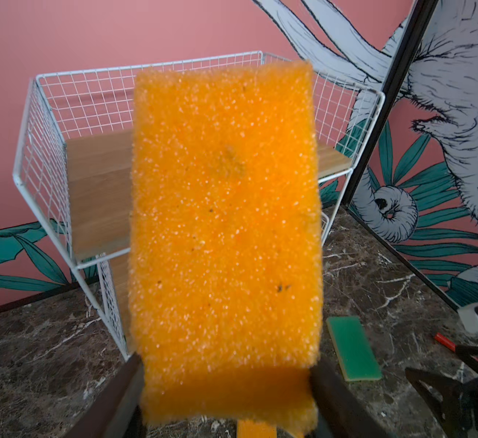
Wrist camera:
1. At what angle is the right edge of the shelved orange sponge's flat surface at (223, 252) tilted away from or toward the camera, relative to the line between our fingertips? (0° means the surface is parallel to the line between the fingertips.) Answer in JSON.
{"direction": "toward", "degrees": 2}
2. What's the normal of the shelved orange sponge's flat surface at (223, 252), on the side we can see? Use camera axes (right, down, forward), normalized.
x=0.04, y=-0.06, z=-1.00
